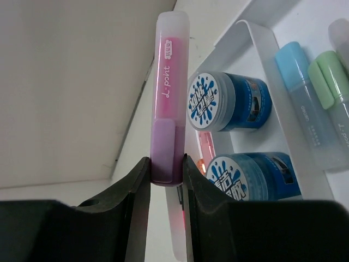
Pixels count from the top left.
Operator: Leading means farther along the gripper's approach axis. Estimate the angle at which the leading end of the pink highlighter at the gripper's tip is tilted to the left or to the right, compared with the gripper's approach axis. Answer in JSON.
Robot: {"direction": "right", "degrees": 4}
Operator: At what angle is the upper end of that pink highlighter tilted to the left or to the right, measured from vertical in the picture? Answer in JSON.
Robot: {"direction": "right", "degrees": 3}
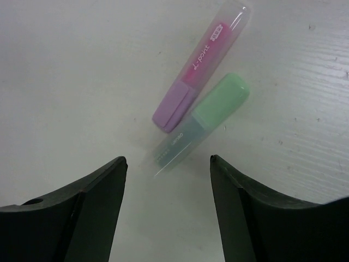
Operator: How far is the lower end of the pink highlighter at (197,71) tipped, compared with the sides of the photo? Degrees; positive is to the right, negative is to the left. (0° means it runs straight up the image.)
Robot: -33
